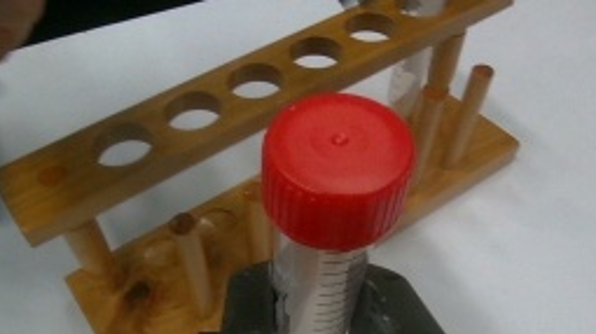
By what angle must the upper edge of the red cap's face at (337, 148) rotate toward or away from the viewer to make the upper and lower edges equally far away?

Turn it toward the viewer by 40°.

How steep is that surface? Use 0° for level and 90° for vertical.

8°.

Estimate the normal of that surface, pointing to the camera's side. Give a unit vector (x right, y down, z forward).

[0.05, -0.62, -0.78]

